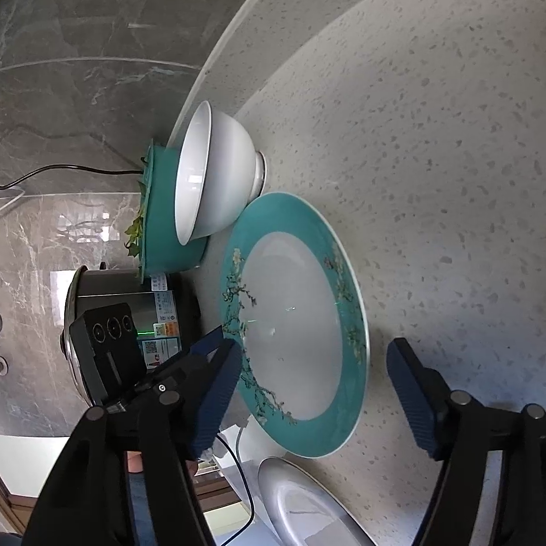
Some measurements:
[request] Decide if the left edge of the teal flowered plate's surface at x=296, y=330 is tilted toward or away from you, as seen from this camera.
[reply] Away from me
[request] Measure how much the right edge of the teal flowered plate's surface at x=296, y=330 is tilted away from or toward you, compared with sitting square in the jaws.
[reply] Toward me by 50°
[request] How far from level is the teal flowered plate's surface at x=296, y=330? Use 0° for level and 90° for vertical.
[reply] 0°
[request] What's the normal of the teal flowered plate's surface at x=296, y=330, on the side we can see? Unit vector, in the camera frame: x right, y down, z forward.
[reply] [-0.85, 0.01, -0.52]
